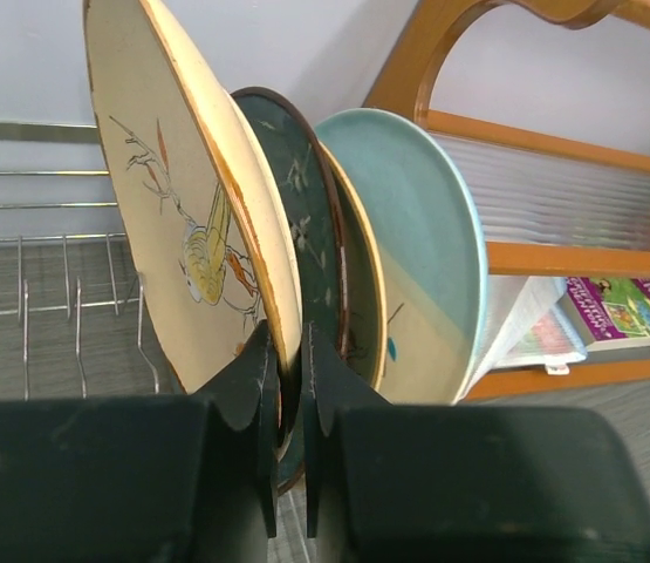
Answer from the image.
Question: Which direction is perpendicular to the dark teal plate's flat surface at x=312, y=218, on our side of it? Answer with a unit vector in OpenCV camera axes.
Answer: (-0.73, 0.00, -0.68)

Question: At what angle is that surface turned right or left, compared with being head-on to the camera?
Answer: 49 degrees left

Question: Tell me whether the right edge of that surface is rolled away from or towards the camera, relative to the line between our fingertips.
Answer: Towards the camera

